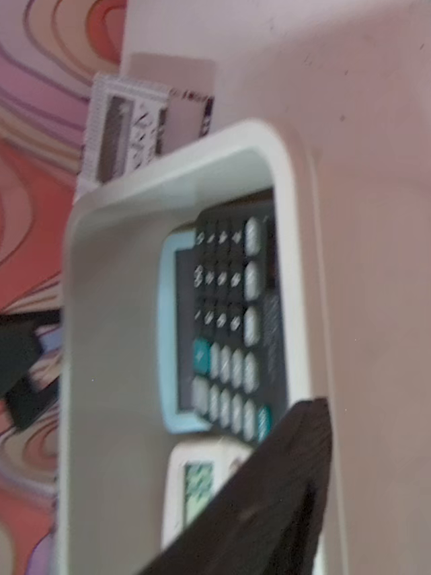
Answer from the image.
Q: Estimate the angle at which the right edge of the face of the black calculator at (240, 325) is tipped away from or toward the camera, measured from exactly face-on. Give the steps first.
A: Normal (right, down, forward): [-0.90, 0.06, -0.42]
Result: Toward the camera by 63°.
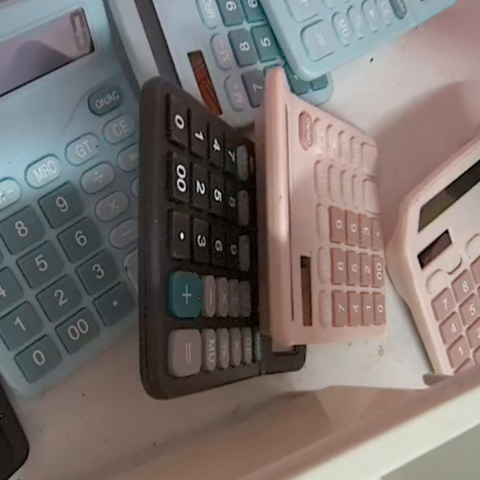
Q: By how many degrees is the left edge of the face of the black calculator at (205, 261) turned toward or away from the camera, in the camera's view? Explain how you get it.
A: Normal (right, down, forward): [0.85, -0.06, -0.52]
Result: Toward the camera by 55°.
